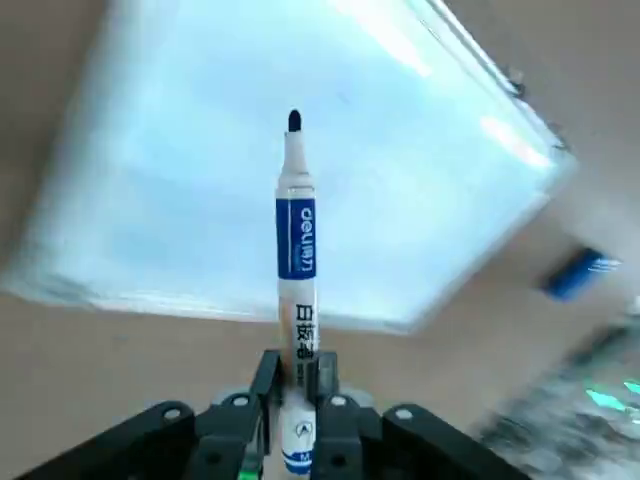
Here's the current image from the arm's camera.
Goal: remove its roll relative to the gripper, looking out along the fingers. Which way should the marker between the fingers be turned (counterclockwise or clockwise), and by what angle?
0 degrees.

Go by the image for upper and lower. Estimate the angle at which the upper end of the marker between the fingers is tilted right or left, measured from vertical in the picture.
1 degree left.

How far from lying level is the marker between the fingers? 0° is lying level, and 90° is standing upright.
34 degrees.

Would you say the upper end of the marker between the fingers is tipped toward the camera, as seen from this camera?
Yes.

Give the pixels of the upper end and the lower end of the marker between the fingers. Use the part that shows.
column 294, row 110 and column 299, row 474

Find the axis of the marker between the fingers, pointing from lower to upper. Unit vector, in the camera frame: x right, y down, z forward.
[0.00, -0.99, -0.17]

